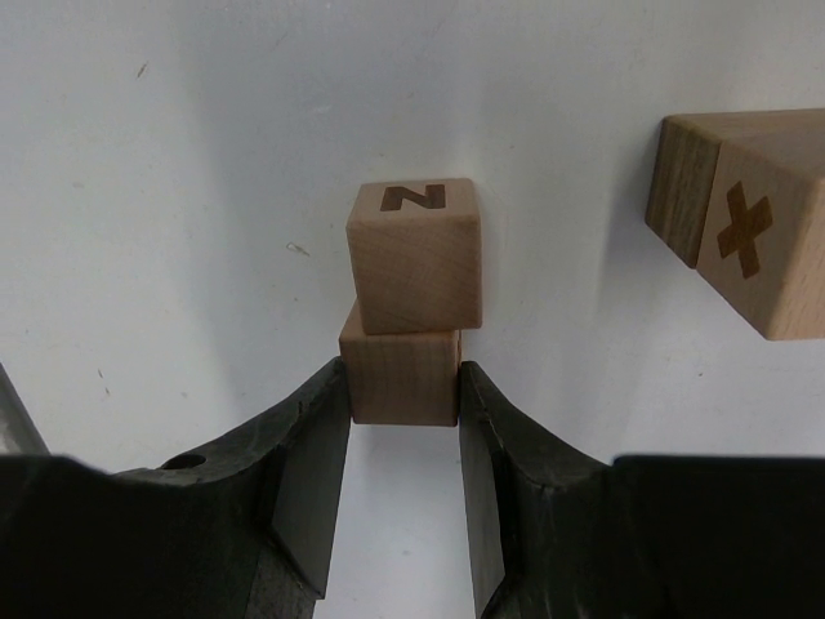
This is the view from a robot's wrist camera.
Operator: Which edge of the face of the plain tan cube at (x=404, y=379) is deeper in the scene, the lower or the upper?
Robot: The lower edge
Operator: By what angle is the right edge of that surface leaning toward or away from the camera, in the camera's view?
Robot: 6° toward the camera
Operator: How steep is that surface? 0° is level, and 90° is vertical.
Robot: 2°
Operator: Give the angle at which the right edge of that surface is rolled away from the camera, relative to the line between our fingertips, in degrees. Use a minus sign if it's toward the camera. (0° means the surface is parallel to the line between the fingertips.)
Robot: -2
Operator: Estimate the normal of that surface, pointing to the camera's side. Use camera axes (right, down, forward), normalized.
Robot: x=-0.07, y=0.52, z=-0.85
